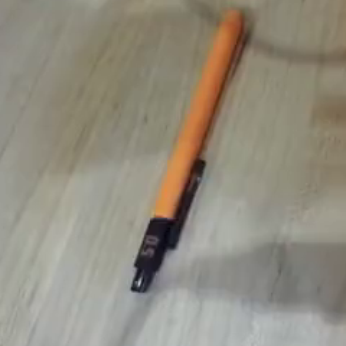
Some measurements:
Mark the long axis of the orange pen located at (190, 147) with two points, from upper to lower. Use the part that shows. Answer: (235, 9) and (142, 293)
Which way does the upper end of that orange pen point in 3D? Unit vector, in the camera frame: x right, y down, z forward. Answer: [0.28, -0.94, 0.18]
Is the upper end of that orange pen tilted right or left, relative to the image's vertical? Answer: right
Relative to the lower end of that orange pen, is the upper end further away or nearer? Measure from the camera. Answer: further away
